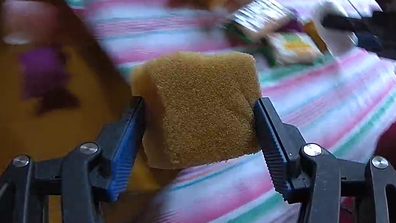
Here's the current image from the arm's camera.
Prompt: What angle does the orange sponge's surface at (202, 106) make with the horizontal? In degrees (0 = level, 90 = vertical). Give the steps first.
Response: Normal (right, down, forward): x=0.19, y=-0.05, z=-0.98
Up: x=0.27, y=-0.43, z=-0.86
Result: 23 degrees

